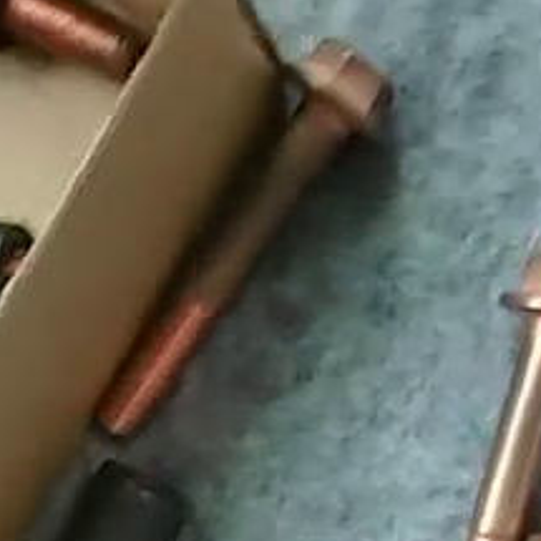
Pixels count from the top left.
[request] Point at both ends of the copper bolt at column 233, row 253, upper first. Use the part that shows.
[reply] column 367, row 59 and column 108, row 431
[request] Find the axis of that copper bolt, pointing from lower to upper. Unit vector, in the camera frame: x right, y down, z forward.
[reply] [0.60, -0.80, -0.07]
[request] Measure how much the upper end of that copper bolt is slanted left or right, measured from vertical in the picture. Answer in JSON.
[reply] {"direction": "right", "degrees": 35}
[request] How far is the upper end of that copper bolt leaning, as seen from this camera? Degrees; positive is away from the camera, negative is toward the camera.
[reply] -4
